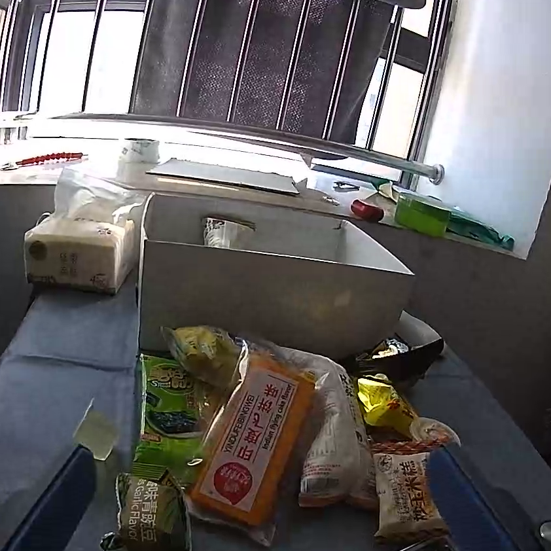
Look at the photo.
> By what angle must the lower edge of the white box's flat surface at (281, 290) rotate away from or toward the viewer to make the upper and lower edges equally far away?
Turn it toward the viewer by 26°.
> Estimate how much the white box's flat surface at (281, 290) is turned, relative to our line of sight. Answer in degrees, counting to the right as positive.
11
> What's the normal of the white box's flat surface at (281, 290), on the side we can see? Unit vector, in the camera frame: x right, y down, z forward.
x=0.16, y=0.40, z=-0.90
